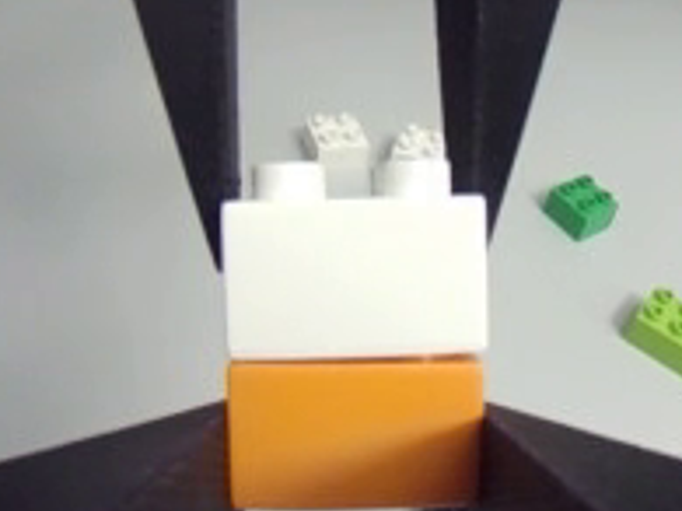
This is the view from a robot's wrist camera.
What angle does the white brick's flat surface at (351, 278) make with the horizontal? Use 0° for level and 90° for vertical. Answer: 50°.
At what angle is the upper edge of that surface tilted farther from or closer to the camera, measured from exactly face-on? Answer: 5° closer.
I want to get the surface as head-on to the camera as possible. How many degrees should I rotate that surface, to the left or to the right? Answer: 0°.
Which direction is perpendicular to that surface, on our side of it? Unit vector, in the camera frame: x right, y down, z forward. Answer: (-0.02, 0.06, -1.00)
